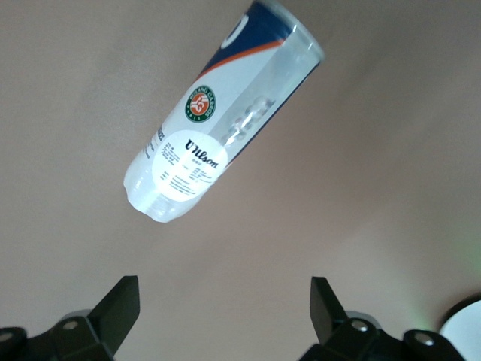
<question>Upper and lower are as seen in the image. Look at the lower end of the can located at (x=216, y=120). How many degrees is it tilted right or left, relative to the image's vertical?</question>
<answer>39° left</answer>
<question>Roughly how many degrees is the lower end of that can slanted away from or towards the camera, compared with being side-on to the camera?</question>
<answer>14° away from the camera</answer>
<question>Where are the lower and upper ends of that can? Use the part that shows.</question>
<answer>(x=142, y=213) and (x=298, y=20)</answer>
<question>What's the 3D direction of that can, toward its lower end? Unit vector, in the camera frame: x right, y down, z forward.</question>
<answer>x=-0.64, y=0.70, z=0.30</answer>
